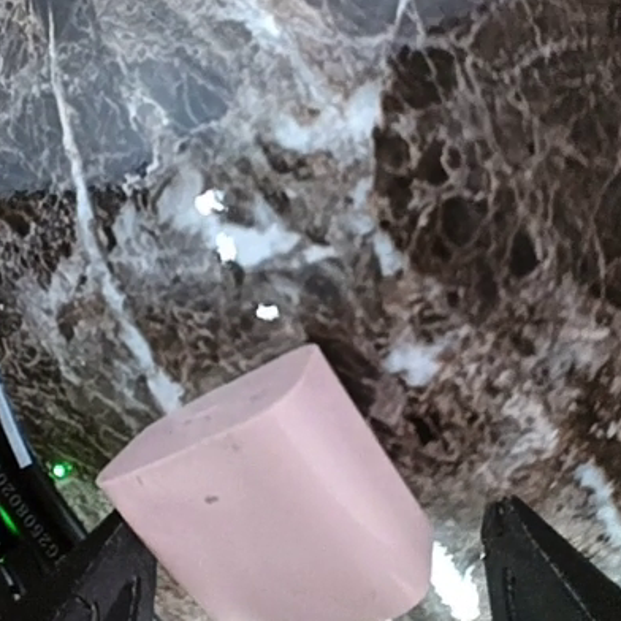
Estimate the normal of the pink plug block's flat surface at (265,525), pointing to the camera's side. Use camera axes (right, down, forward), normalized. (-0.17, 0.29, -0.94)
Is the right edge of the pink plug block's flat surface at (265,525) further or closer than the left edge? closer
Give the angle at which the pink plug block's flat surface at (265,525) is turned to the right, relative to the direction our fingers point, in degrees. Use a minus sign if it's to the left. -9
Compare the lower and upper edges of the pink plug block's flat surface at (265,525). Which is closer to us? upper
